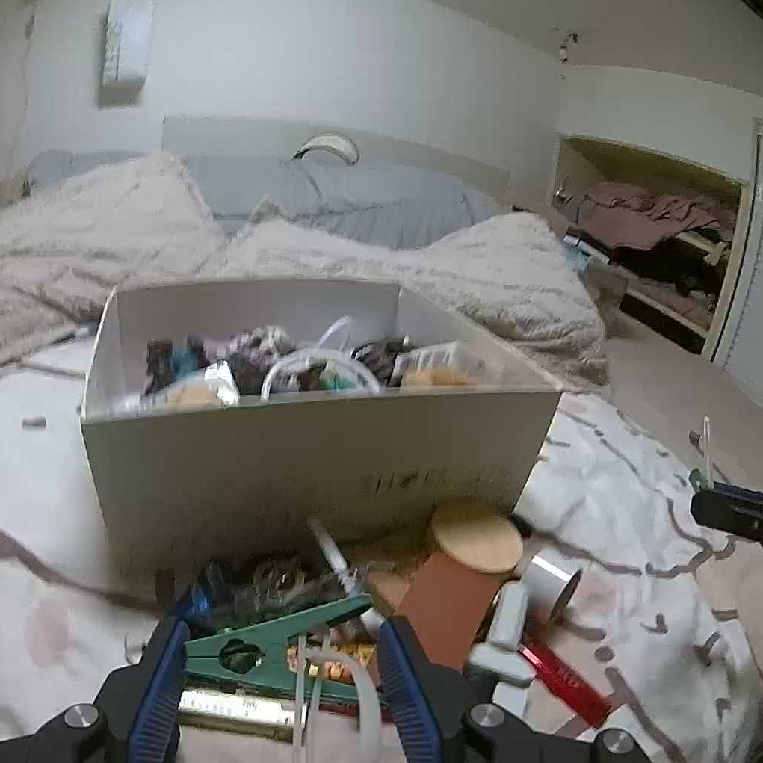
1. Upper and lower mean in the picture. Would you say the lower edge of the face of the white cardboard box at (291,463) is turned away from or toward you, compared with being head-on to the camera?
away
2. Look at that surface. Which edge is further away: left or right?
right
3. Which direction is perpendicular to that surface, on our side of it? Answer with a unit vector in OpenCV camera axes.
(0.41, 0.44, -0.80)
